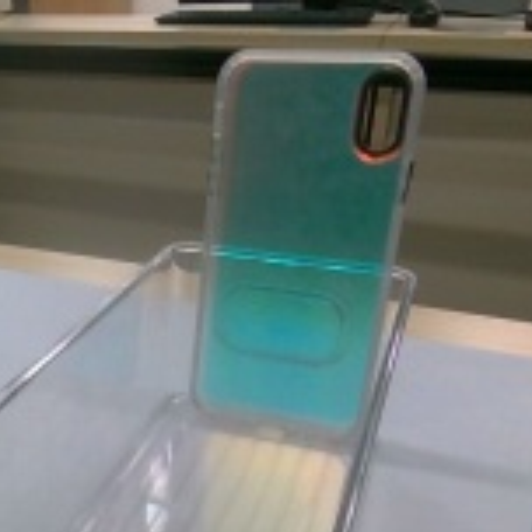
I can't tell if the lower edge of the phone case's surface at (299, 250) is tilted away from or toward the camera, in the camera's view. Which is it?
Away
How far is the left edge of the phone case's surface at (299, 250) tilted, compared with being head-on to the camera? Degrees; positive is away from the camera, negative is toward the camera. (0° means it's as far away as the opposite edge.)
7
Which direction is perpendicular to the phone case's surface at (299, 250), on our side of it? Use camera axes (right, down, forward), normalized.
x=-0.15, y=0.25, z=-0.96
